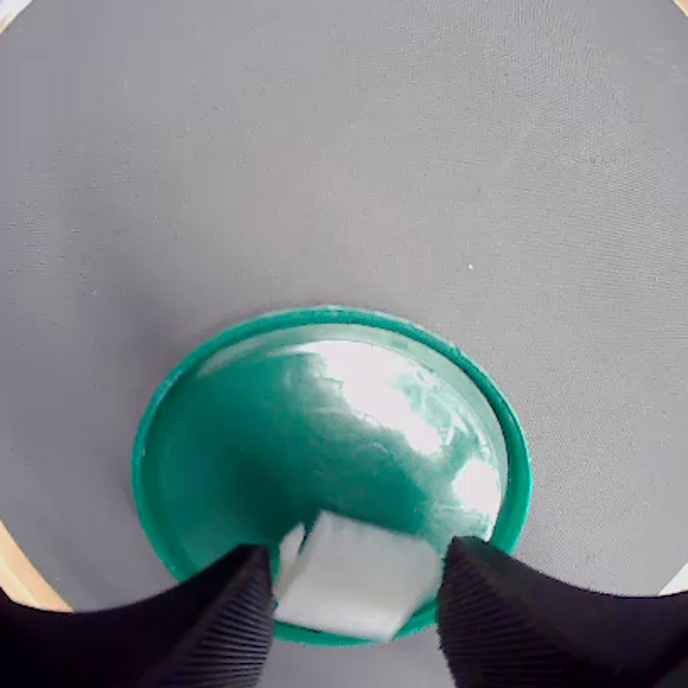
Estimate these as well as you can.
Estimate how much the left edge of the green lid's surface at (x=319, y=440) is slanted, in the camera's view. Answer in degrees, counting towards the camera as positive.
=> -3
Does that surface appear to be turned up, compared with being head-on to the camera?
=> no
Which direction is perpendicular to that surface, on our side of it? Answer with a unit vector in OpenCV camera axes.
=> (0.00, 0.07, -1.00)
